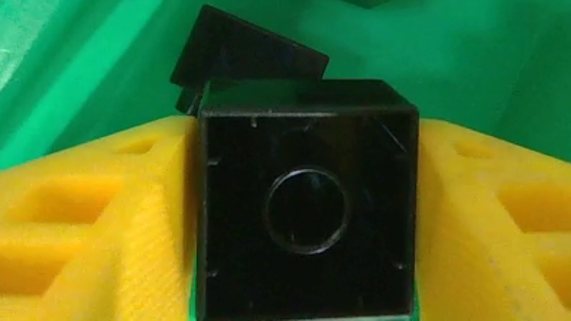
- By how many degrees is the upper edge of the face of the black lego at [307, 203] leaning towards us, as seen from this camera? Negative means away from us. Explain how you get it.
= Normal (right, down, forward): (0.04, 0.29, -0.96)
Result: 21
